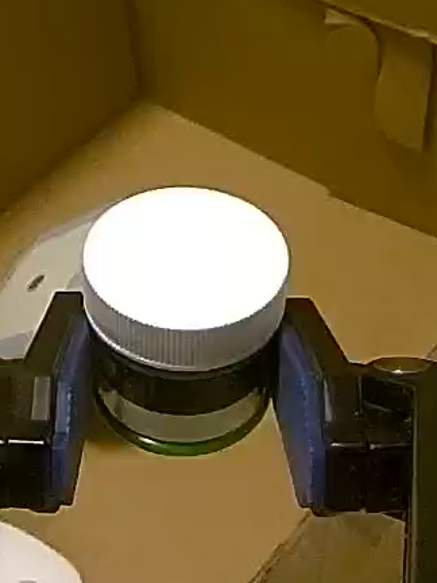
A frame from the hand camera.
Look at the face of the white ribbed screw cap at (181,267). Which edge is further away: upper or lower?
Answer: Upper
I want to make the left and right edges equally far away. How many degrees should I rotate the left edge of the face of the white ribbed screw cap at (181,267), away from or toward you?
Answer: 0 degrees
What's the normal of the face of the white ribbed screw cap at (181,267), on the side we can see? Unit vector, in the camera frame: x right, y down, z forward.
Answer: (0.02, -0.70, -0.72)
